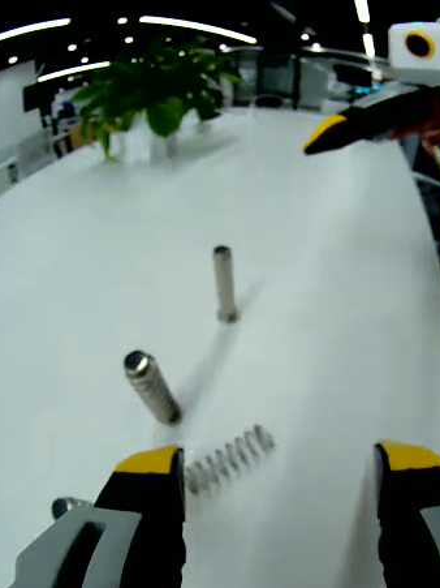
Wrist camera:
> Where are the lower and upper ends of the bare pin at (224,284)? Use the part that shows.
(228,323) and (221,245)
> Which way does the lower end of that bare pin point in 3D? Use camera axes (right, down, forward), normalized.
[0.09, 0.74, 0.67]
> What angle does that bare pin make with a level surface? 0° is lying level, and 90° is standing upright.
89°
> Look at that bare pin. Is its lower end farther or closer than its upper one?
farther
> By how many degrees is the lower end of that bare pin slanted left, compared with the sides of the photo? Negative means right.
-5
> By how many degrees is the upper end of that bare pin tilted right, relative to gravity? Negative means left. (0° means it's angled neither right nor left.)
0
